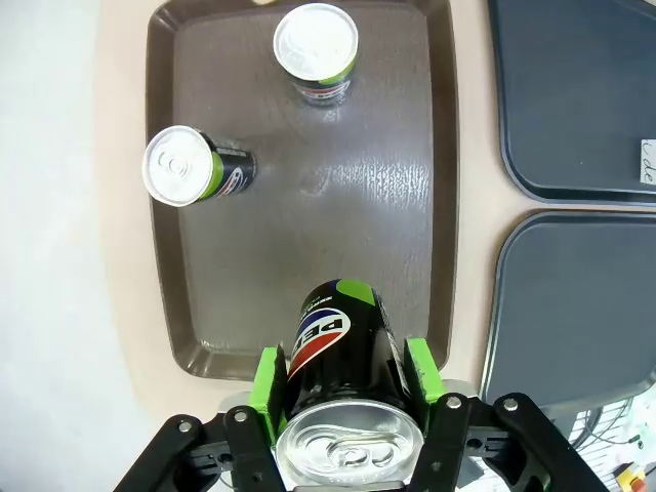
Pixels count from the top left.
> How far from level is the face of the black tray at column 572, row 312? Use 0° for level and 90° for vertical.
1 deg
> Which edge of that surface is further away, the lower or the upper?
the lower edge
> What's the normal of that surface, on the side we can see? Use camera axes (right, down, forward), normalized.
(-0.04, 0.22, -0.97)
